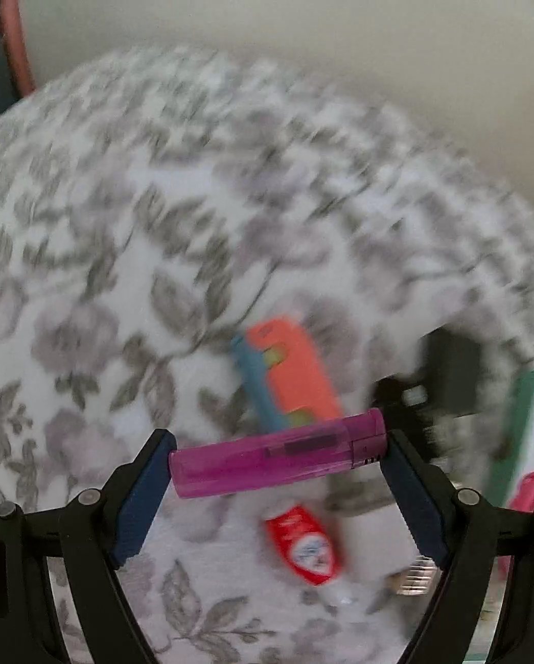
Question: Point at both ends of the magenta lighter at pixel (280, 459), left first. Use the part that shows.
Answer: (171, 479) and (386, 431)

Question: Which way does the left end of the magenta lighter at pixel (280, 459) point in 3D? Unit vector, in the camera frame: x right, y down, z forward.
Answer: (-0.97, 0.23, 0.00)

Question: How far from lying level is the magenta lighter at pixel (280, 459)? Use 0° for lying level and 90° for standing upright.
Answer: 9 degrees

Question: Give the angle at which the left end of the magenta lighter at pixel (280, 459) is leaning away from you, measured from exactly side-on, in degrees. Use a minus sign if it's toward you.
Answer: 3

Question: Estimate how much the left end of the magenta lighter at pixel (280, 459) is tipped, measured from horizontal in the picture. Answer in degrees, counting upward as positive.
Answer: -13

